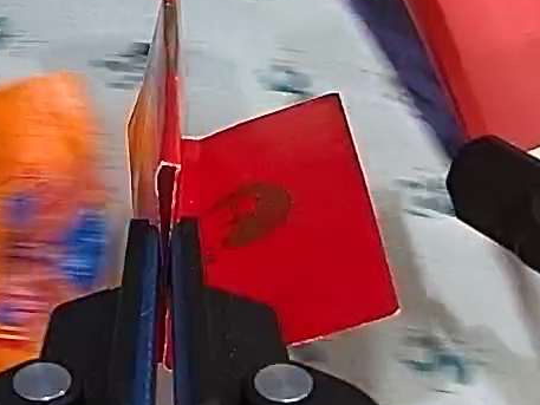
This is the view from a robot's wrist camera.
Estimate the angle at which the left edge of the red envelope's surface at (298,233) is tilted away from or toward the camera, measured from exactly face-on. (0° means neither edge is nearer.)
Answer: 6° away from the camera
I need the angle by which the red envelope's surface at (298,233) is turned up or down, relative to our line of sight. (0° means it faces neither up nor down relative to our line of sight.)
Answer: 30° up
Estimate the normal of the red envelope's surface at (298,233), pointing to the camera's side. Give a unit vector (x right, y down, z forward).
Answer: [-0.12, -0.53, -0.84]
